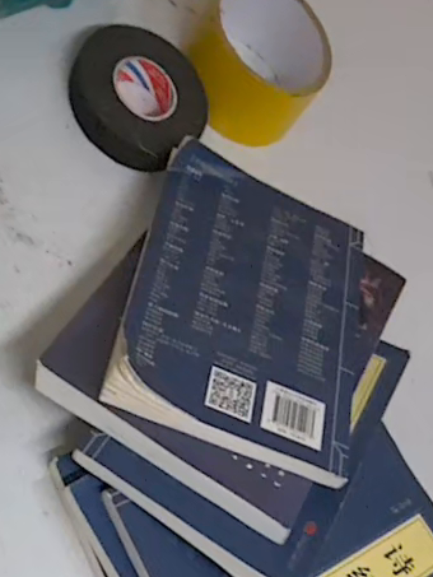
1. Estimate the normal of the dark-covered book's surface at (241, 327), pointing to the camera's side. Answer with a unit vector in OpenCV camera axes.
x=0.38, y=-0.66, z=-0.65
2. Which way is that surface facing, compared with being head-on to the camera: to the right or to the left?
right
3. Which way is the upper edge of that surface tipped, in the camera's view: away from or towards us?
away
